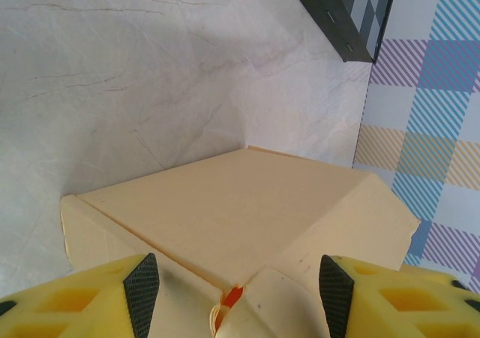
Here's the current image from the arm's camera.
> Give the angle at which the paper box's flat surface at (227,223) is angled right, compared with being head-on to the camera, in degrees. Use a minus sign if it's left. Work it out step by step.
Normal (right, down, forward): (0.04, -0.94, -0.33)
Result: 3
